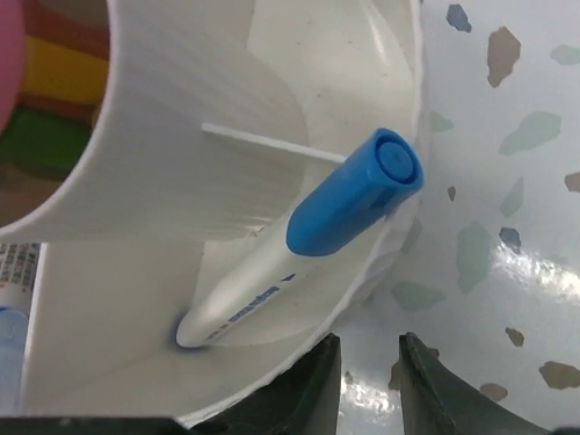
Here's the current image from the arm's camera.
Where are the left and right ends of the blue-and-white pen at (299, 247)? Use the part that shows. (181, 347) and (413, 150)
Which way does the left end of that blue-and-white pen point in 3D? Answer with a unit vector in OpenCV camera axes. [-0.46, 0.45, 0.76]
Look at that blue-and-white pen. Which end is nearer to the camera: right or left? the right end
